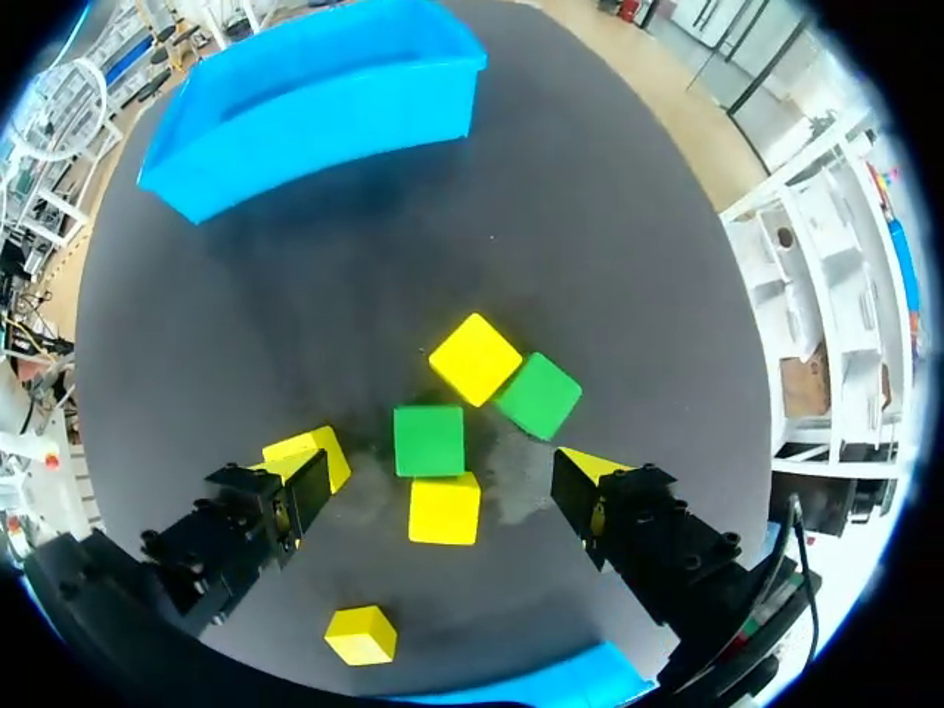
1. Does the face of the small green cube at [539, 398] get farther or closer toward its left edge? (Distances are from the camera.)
Closer.
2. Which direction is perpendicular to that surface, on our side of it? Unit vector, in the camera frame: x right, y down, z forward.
(0.08, -0.06, -1.00)
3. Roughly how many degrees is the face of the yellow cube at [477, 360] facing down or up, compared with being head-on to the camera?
1 degree down.
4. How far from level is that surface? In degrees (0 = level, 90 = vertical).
7 degrees.
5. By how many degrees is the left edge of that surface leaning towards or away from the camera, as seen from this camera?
5 degrees towards the camera.
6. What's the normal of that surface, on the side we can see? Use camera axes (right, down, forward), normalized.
(0.08, 0.00, -1.00)
